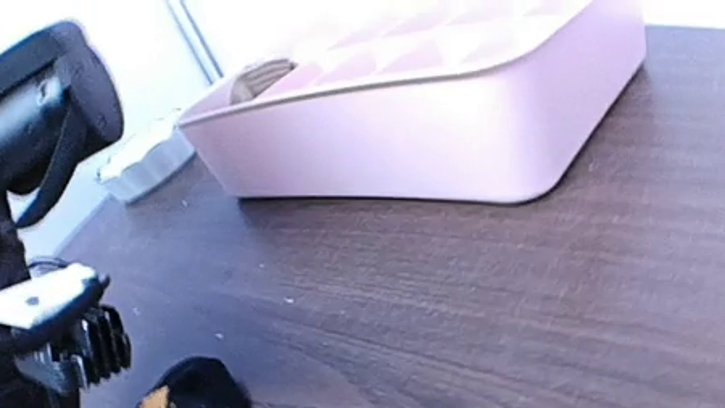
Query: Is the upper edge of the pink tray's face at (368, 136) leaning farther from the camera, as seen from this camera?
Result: no
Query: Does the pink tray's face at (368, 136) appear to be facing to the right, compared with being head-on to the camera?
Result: no
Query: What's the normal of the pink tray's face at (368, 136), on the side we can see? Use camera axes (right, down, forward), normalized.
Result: [-0.51, 0.69, -0.51]
